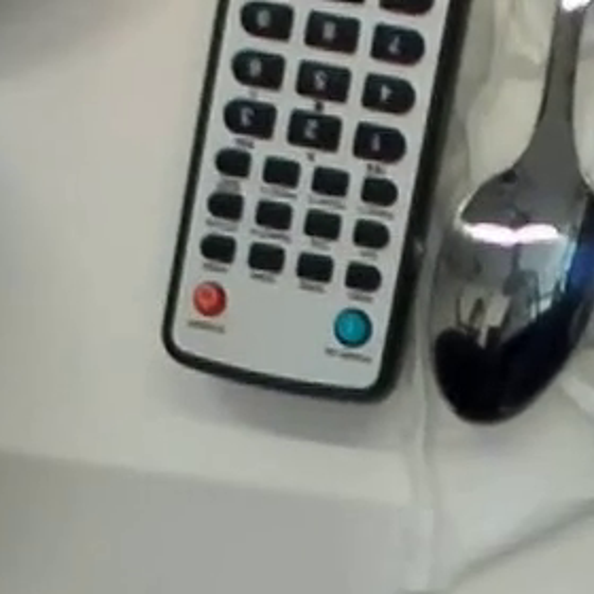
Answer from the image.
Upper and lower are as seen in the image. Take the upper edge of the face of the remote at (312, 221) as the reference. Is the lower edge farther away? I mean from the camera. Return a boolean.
false
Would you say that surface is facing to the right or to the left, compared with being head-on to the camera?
left
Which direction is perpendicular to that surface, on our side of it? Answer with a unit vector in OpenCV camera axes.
(-0.25, -0.11, -0.96)
